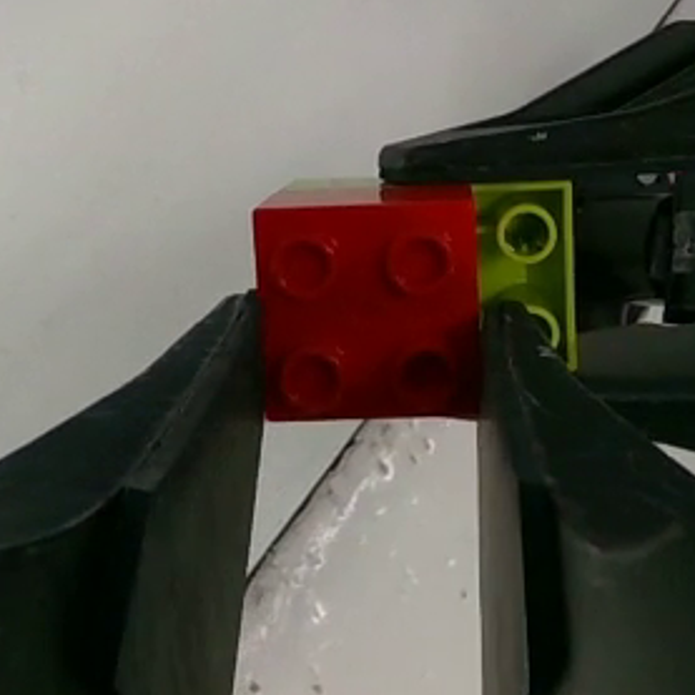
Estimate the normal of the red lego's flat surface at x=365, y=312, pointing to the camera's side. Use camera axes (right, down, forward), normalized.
x=-0.09, y=0.24, z=-0.97
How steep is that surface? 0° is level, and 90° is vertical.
48 degrees
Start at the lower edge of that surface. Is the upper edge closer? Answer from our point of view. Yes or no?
yes
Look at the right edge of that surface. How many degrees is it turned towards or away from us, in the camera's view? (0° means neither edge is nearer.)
4 degrees towards us
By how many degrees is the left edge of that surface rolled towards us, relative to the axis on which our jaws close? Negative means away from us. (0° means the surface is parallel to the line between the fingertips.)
-2
